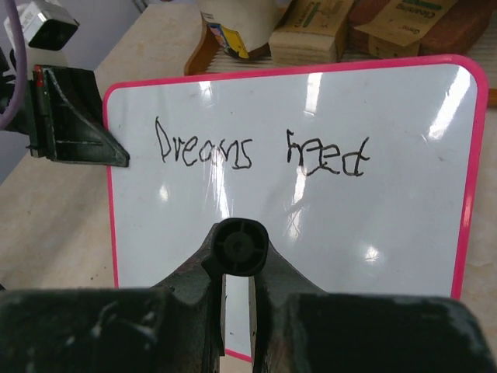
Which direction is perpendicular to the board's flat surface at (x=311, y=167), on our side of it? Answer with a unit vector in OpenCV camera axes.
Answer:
[-0.42, 0.10, -0.90]
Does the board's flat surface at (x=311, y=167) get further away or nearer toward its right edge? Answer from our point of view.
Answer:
nearer
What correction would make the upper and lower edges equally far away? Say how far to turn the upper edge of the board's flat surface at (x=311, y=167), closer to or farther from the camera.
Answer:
turn it 2 degrees farther from the camera
